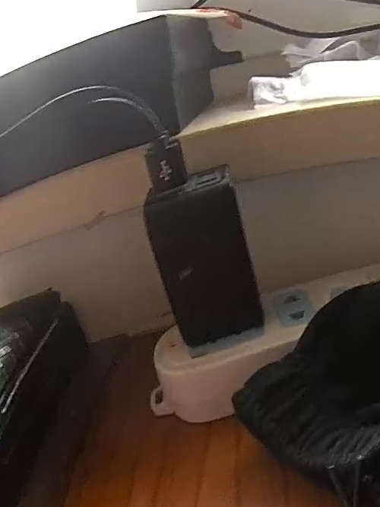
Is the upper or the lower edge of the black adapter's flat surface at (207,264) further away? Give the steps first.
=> Normal (right, down, forward): (0.01, 0.34, -0.94)
Result: lower
